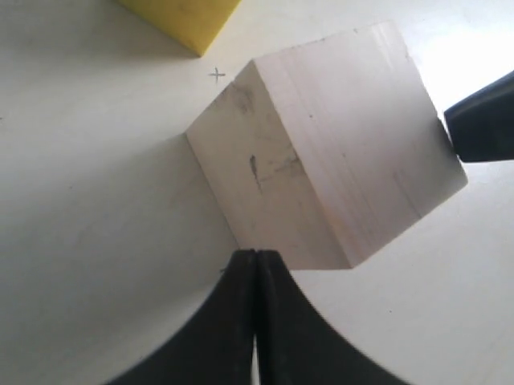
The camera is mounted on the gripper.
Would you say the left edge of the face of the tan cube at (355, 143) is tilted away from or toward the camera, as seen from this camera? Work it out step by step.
Normal (right, down, forward): x=0.43, y=-0.20, z=-0.88
Result: Toward.
